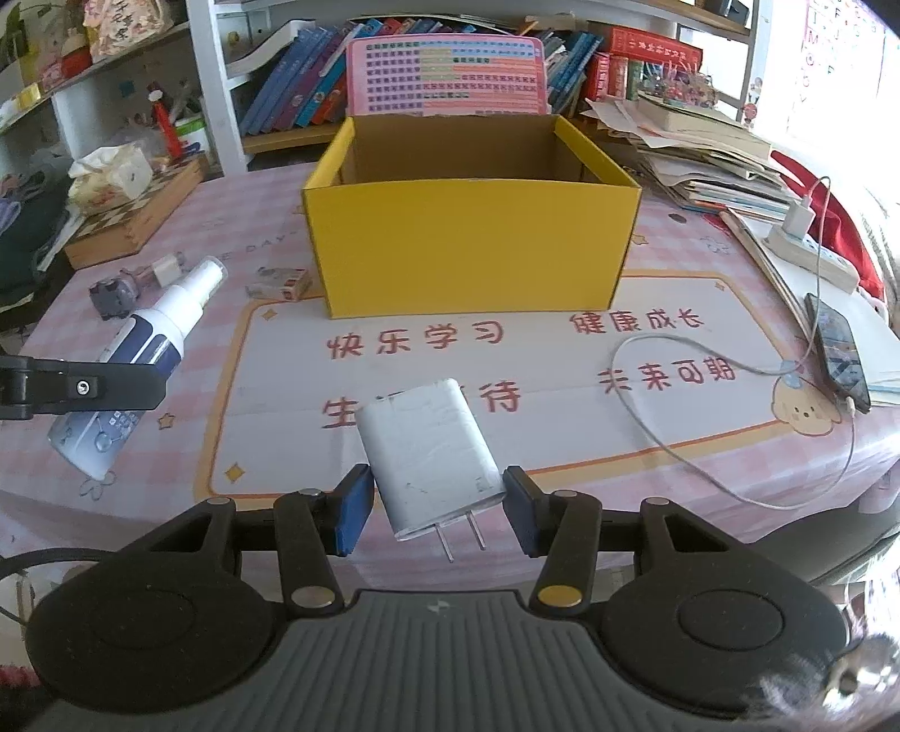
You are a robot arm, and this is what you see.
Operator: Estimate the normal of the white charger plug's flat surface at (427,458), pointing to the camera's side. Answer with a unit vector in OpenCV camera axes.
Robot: (0.03, -0.53, -0.85)
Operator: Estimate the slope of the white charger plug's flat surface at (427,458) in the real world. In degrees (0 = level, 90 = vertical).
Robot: 10°
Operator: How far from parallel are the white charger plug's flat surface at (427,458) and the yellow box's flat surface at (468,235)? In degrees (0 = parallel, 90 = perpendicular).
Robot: 81°
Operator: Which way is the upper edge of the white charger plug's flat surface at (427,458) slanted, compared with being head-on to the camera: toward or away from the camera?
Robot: away
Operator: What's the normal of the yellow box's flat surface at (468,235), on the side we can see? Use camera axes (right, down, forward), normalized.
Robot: (0.05, 0.75, -0.66)
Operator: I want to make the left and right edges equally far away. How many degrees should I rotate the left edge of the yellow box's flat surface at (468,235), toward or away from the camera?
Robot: turn it 6° away from the camera
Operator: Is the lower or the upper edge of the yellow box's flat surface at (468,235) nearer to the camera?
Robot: upper
